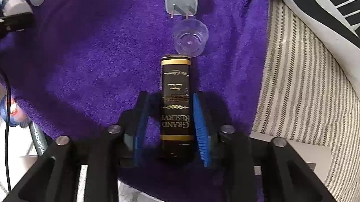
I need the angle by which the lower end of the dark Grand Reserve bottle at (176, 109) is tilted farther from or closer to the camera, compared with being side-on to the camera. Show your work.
Ends: lower (178, 163); upper (174, 54)
Axis, upper to lower (right, down, forward): x=0.04, y=0.99, z=-0.13
Result: closer by 6°
